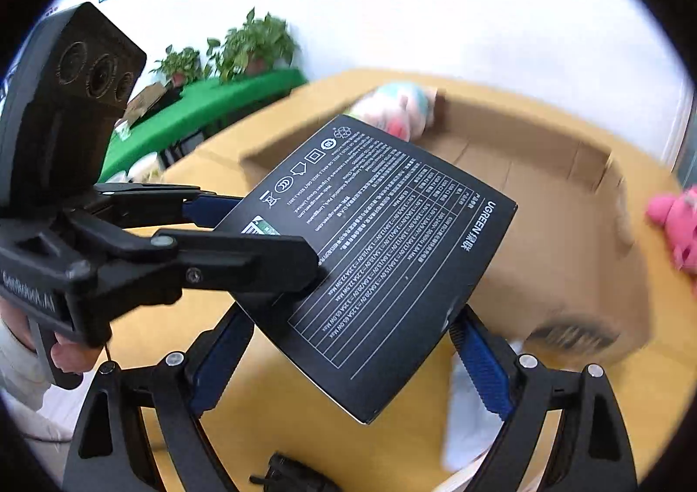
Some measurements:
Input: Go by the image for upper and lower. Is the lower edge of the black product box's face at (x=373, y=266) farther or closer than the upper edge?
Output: closer
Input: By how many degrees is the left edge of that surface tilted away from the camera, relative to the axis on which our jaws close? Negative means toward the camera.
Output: 6
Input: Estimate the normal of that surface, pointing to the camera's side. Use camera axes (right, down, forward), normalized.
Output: (-0.10, -0.35, -0.93)
